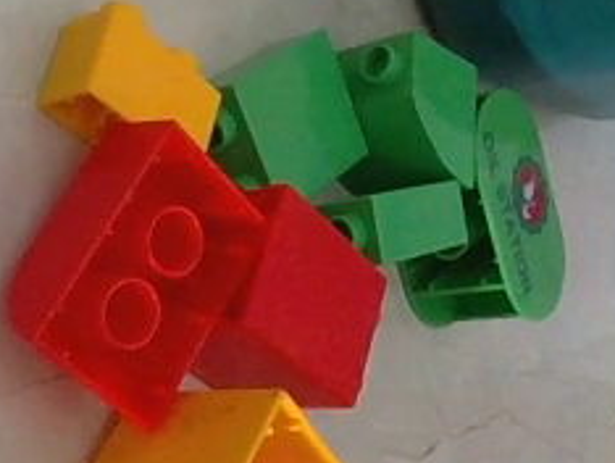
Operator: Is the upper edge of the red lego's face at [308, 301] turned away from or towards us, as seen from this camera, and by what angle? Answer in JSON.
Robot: {"direction": "away", "degrees": 5}
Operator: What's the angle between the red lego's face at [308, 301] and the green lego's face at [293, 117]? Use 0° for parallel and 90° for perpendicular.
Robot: 2°.
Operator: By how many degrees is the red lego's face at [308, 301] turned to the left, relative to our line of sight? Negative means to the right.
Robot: -51
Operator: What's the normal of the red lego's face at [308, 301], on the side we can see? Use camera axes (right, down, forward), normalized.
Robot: [0.78, -0.10, -0.62]
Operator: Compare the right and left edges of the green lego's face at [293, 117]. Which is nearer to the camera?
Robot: Left.
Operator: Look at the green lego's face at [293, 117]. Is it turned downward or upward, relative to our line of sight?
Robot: Up.
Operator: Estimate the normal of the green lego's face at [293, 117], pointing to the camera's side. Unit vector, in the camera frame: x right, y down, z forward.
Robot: [0.77, -0.14, -0.63]
